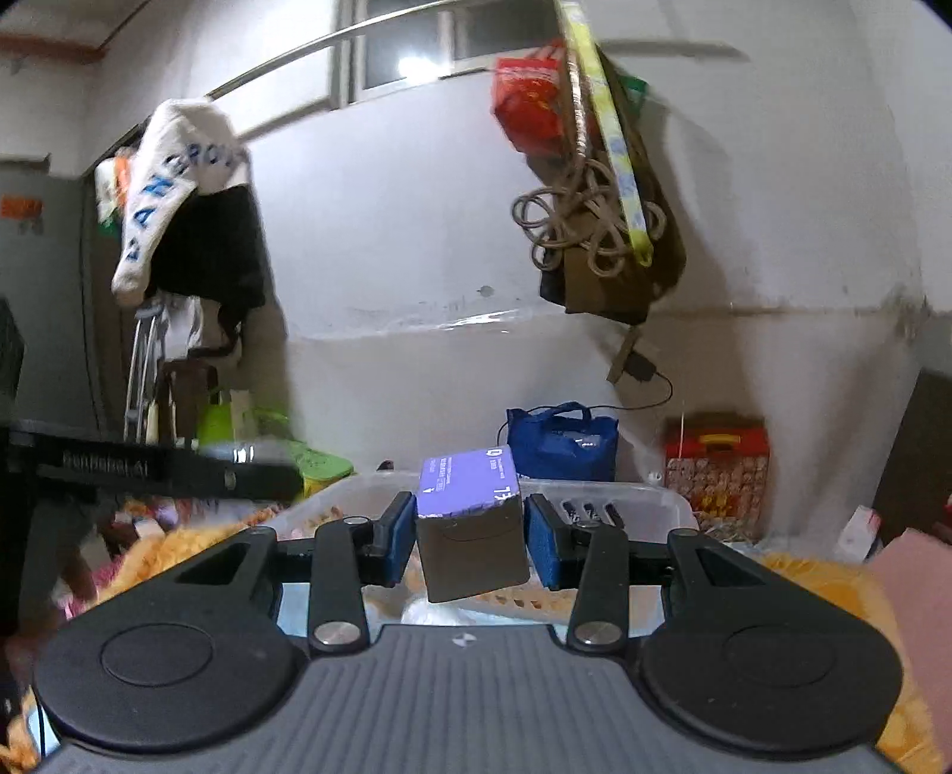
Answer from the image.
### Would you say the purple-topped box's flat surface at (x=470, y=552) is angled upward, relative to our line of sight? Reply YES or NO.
NO

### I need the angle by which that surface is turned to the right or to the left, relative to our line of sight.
To the right by 2 deg.

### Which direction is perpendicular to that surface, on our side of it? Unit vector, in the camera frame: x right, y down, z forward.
(0.04, 0.07, -1.00)

